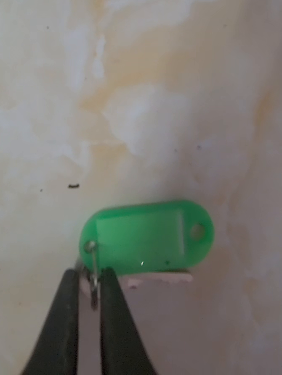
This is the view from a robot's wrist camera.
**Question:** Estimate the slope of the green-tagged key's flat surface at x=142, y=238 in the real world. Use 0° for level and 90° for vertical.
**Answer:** 3°

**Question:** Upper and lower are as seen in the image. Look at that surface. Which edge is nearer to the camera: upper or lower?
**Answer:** the upper edge

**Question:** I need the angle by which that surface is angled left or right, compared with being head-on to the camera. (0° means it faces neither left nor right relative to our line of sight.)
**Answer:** right by 15°

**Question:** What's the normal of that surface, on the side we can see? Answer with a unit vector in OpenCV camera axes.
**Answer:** [0.24, 0.27, -0.93]

